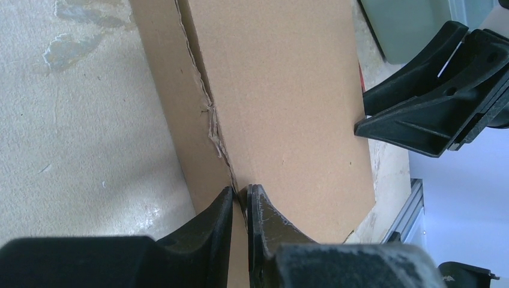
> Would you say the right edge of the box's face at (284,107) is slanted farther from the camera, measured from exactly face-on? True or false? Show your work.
Normal (right, down, forward): x=0.69, y=0.01, z=-0.73
Result: True.
